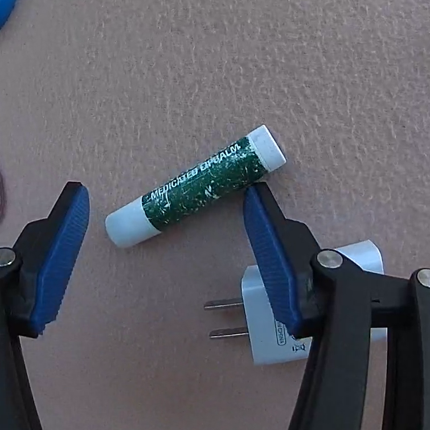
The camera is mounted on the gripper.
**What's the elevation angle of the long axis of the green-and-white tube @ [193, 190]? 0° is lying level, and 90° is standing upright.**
0°.

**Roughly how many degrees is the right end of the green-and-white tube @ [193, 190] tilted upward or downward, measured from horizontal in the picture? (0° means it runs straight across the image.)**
29° upward.

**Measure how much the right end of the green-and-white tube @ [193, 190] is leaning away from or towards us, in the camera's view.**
18° towards us.

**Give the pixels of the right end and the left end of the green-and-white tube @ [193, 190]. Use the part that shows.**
[275, 141] and [108, 235]

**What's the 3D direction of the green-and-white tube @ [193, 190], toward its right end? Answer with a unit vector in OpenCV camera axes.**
x=0.85, y=-0.46, z=-0.27

